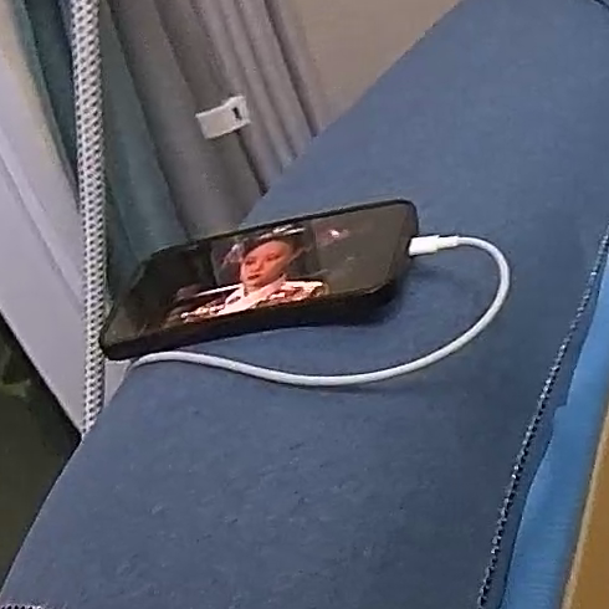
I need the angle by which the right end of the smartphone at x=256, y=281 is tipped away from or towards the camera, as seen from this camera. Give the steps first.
Ends: right x=420, y=251; left x=96, y=320
Axis, left to right (right, down, forward): (0.93, -0.14, -0.35)
Result: 24° towards the camera.
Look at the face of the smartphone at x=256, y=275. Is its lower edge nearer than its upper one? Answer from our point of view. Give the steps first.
Normal (right, down, forward): (-0.33, -0.78, -0.54)
Result: Yes.
